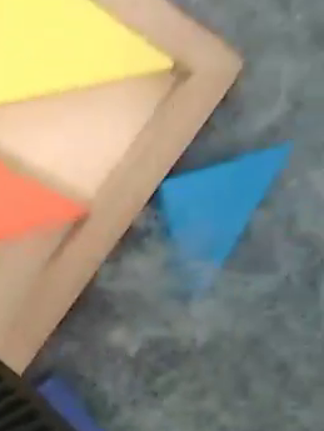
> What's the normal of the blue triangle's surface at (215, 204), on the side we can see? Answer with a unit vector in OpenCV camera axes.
[0.30, 0.08, -0.95]
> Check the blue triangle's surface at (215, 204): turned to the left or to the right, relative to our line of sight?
Right.
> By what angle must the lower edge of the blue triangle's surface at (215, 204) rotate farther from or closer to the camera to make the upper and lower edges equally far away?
Turn it closer to the camera by 4°.
